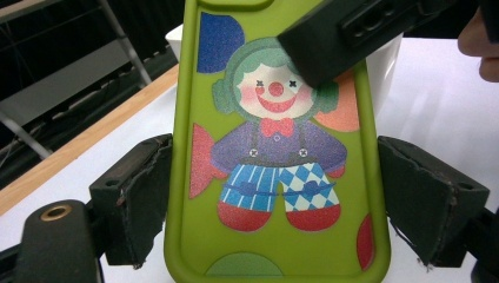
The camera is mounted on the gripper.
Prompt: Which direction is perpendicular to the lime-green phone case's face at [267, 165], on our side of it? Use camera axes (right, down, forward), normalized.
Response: [0.02, -0.25, -0.97]

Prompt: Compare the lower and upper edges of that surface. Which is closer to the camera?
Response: the lower edge

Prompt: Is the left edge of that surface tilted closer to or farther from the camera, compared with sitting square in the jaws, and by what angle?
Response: closer to the camera by 1°

